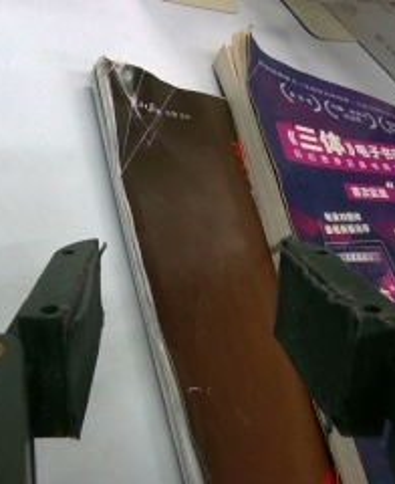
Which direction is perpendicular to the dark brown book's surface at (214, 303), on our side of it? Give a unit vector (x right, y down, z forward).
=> x=0.49, y=-0.48, z=-0.73
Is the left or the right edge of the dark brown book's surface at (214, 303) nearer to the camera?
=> left
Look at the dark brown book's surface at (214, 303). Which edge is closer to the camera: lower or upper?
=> lower
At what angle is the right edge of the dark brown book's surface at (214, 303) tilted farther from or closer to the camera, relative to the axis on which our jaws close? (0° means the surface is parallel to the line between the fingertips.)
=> farther by 25 deg
